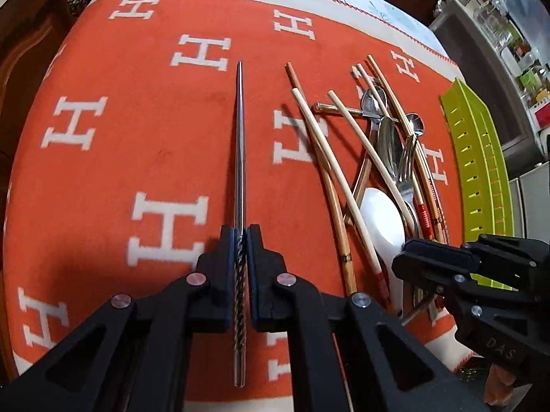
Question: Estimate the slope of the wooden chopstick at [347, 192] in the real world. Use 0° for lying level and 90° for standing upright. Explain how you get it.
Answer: Ends: upper [292, 88]; lower [386, 302]
Axis, lower to upper (right, down, forward): x=-0.40, y=-0.91, z=0.03
Up: x=0.32, y=-0.19, z=-0.93
Result: 1°.

